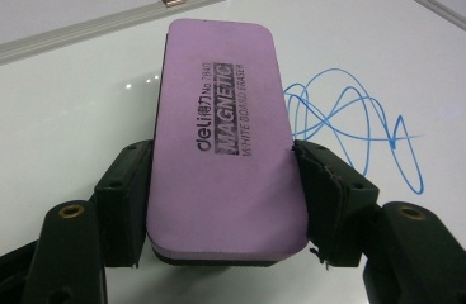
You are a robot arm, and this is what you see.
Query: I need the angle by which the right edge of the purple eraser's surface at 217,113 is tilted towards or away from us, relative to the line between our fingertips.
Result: 4° away
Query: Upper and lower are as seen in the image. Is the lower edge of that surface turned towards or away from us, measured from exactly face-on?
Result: Towards
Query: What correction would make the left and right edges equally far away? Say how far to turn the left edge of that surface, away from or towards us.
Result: Turn it 9° away from us
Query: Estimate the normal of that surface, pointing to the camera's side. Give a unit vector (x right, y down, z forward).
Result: [0.18, -0.48, -0.86]
